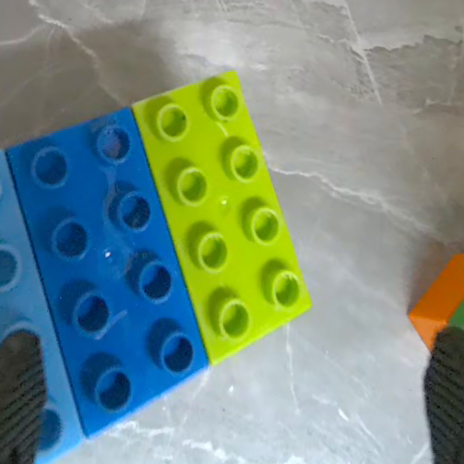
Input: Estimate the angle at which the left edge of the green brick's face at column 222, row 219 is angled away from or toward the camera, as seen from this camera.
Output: Toward by 21 degrees
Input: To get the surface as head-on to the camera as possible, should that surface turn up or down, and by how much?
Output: 0 degrees
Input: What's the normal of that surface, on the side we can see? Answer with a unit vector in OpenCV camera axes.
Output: [0.38, 0.02, -0.93]
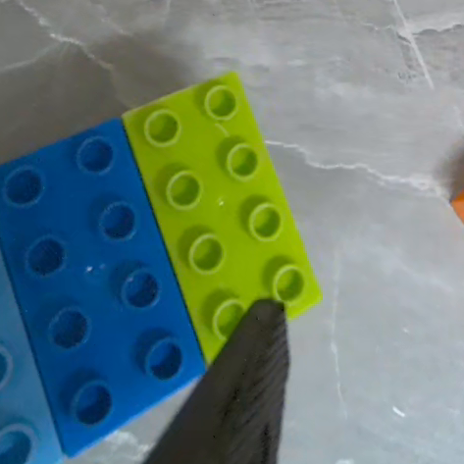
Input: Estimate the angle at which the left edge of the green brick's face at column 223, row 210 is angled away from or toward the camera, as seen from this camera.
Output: Toward by 8 degrees
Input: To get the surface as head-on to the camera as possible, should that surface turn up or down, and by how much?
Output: Turn it down by 4 degrees
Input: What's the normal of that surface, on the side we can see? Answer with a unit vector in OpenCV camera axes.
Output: [0.15, -0.04, -0.99]
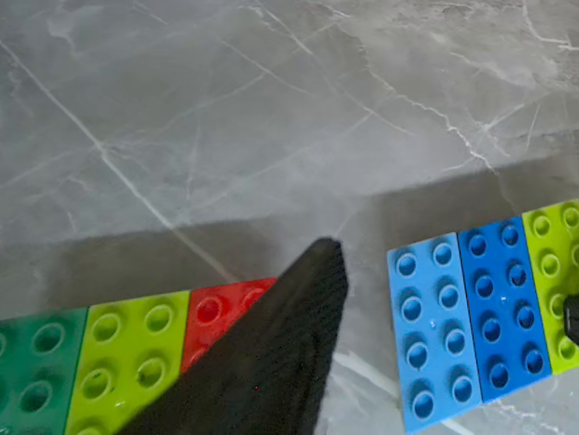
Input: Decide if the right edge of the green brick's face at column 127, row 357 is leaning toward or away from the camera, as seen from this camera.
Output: Toward
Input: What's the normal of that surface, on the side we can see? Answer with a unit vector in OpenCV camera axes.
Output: [-0.11, -0.16, -0.98]
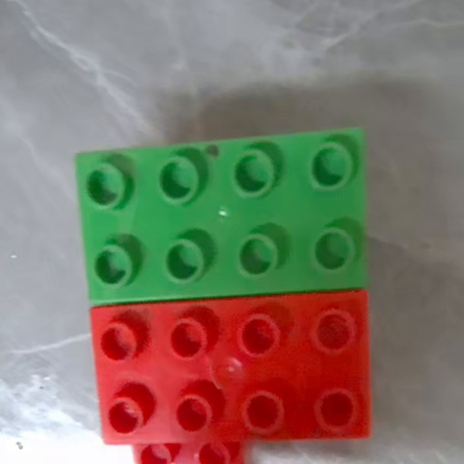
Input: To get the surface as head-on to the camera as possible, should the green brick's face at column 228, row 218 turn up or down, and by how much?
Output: Turn it down by 4 degrees
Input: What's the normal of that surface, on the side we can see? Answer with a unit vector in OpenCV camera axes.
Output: [-0.11, -0.05, -0.99]
